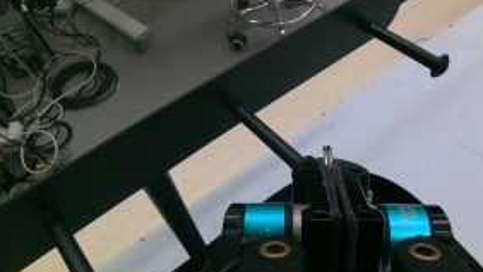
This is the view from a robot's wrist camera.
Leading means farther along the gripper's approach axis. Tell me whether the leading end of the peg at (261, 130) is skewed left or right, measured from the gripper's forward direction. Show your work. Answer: Ends: left (222, 96); right (300, 164)
Axis, right to left (right, down, forward): x=-0.59, y=-0.54, z=0.60
Fingers: x=0.13, y=-0.23, z=0.97
Result: left
